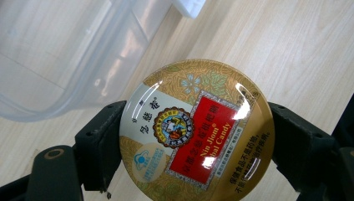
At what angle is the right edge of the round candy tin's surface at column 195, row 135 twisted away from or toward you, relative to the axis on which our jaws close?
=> Toward by 2 degrees.
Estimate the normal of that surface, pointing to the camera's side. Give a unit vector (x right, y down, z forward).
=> x=-0.04, y=0.04, z=-1.00
